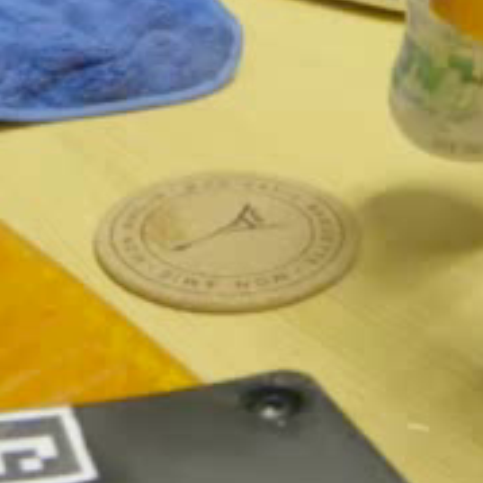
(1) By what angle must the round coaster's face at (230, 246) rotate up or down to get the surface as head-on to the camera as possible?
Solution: Turn it 53° down
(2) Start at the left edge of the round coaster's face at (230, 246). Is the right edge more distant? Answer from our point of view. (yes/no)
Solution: Yes
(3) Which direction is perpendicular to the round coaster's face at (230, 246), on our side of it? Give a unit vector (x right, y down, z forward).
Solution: [0.12, -0.79, -0.60]
